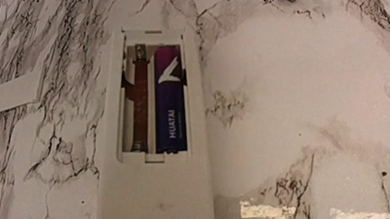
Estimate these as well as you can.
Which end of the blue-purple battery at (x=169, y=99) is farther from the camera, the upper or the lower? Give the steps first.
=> Ends: lower (x=171, y=152); upper (x=167, y=46)
Axis, upper to lower (right, down, forward): x=0.07, y=0.89, z=-0.46
Result: the upper end
